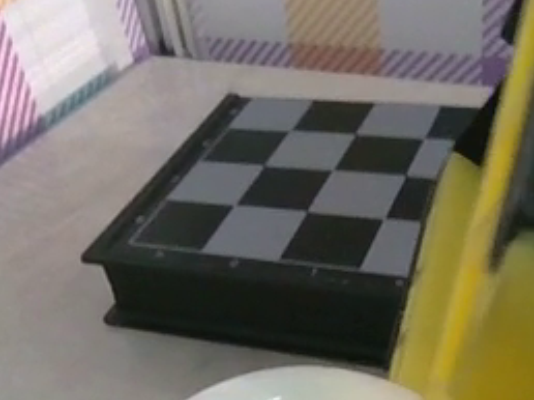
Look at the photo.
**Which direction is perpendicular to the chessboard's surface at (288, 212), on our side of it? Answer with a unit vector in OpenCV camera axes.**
(-0.15, -0.84, -0.51)

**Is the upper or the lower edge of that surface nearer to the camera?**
Lower.

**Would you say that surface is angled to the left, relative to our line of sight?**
Yes.

